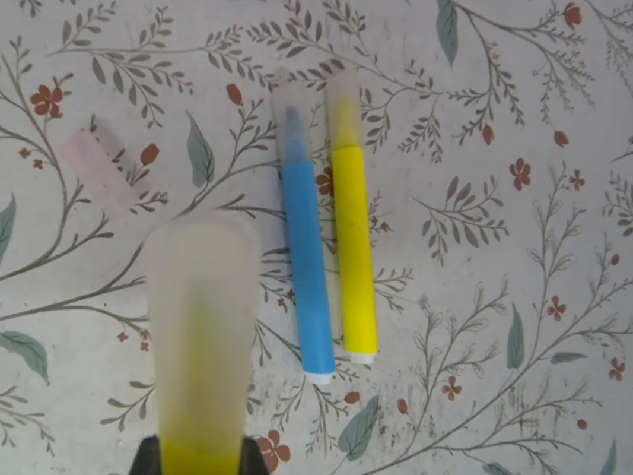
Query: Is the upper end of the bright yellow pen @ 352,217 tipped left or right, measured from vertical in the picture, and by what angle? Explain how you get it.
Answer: Ends: upper 340,71; lower 364,363
Result: left by 5 degrees
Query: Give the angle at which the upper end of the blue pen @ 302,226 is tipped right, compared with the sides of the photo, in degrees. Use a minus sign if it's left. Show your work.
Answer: Ends: upper 285,71; lower 320,384
Result: -6
